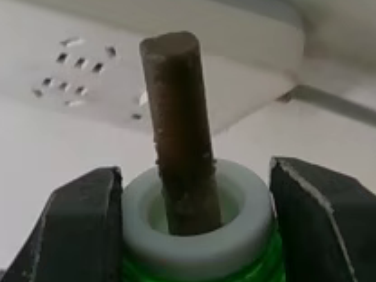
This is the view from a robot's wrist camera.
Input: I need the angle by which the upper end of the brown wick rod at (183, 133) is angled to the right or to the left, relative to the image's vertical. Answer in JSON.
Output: {"direction": "left", "degrees": 7}
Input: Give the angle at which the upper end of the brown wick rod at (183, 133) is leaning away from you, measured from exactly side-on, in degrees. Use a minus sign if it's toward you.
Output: -20
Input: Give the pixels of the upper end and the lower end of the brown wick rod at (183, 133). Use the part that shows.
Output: (170, 33) and (196, 234)
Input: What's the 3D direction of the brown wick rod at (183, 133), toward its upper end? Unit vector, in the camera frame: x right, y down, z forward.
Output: [-0.12, -0.93, -0.34]
